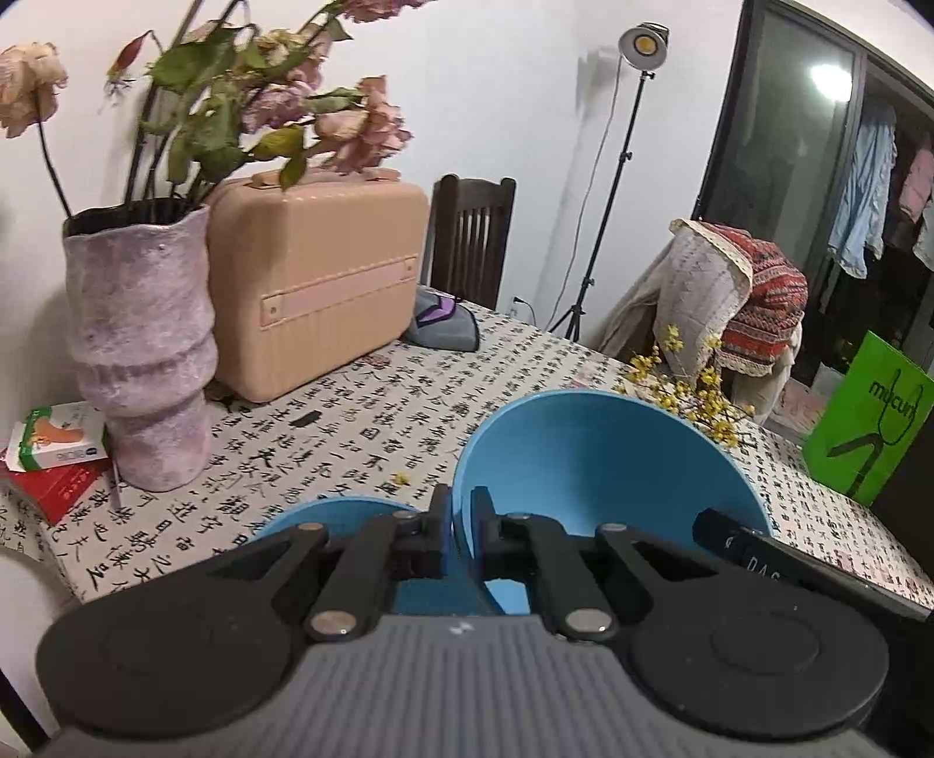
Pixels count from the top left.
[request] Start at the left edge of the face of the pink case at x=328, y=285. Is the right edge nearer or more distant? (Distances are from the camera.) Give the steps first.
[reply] Normal (right, down, forward): x=0.85, y=0.40, z=-0.35
Result: more distant
